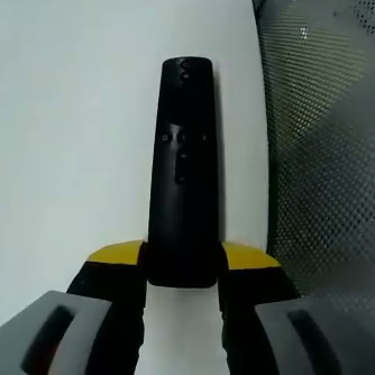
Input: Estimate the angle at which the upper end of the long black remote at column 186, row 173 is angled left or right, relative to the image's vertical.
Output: 1 degree right.
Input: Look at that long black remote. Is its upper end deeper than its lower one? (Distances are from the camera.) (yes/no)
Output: Yes.
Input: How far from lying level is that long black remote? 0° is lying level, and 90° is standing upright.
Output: 4 degrees.
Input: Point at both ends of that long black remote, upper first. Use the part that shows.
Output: column 188, row 57 and column 183, row 287
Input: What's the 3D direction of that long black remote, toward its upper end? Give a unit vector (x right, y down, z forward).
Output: x=0.02, y=-0.99, z=0.14
